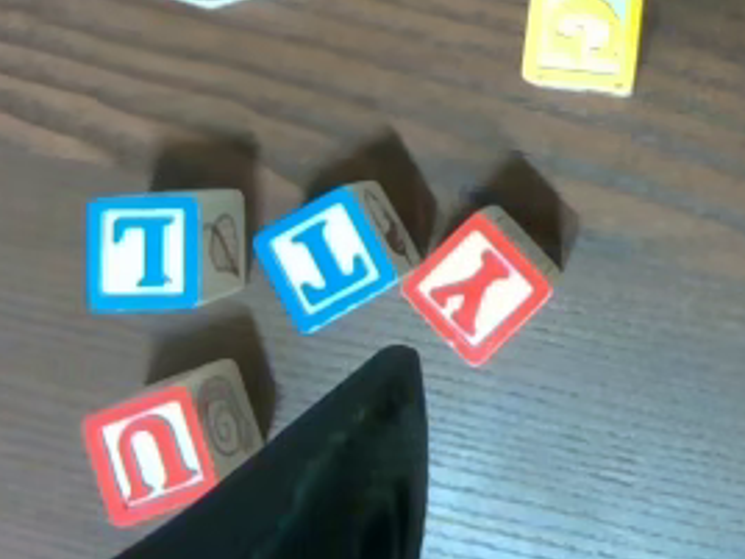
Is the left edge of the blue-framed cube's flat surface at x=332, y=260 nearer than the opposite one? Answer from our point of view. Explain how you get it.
Normal (right, down, forward): (-0.25, 0.15, -0.95)
Result: No
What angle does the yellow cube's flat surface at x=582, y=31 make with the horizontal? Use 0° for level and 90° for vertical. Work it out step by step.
Normal (right, down, forward): (-0.30, 0.16, -0.94)
Up: (-0.28, 0.14, -0.95)
Result: 2°
